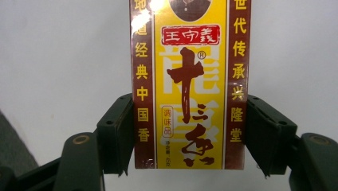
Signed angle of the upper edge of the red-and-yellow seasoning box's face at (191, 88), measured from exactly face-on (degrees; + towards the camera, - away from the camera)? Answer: 6
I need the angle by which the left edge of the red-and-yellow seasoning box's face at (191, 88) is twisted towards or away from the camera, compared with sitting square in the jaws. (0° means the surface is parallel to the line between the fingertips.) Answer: Away by 4°
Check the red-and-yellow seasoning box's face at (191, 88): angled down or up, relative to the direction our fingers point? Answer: Up
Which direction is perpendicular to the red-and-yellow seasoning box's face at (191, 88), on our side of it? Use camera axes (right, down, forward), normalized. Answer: [-0.06, 0.13, -0.99]
